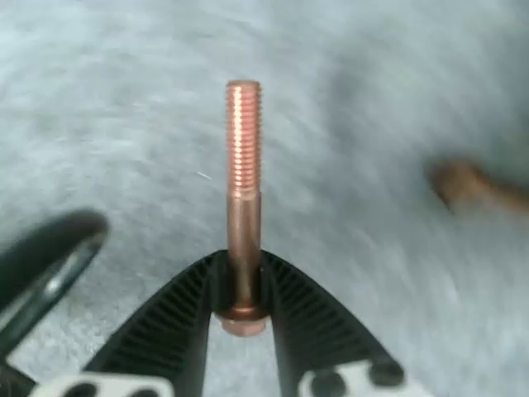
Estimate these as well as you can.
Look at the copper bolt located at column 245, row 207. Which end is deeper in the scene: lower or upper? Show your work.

Ends: upper column 243, row 80; lower column 246, row 335
Axis, lower to upper (right, down, forward): x=0.01, y=-0.92, z=-0.39
Result: the lower end

